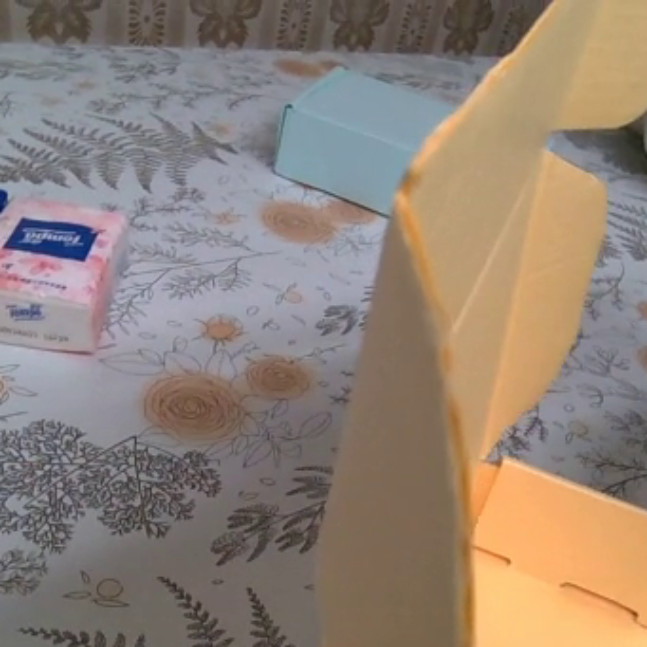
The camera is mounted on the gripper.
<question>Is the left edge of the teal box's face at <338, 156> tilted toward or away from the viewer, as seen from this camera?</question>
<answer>away from the viewer</answer>
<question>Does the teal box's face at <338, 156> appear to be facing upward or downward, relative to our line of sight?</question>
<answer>downward</answer>
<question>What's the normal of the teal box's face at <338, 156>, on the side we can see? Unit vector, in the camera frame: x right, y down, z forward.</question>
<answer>[-0.34, 0.42, -0.84]</answer>
